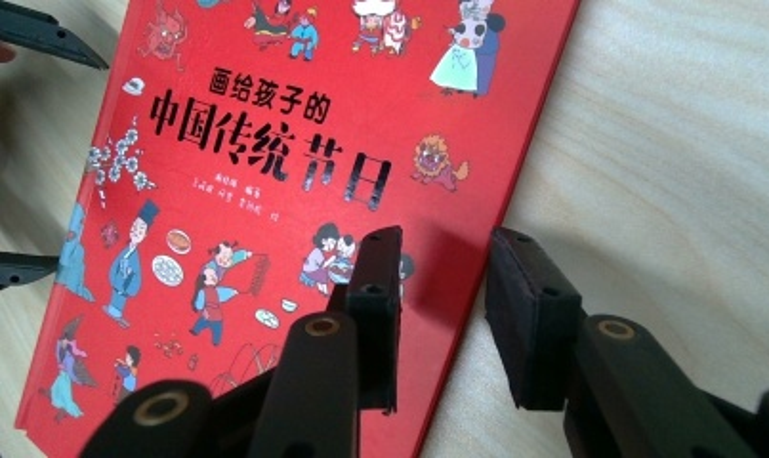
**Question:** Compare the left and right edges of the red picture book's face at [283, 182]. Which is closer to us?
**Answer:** the right edge

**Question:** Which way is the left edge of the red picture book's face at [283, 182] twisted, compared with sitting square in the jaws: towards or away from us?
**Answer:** away from us

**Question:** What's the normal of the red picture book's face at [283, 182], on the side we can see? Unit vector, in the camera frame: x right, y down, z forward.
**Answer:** (-0.38, -0.01, -0.92)

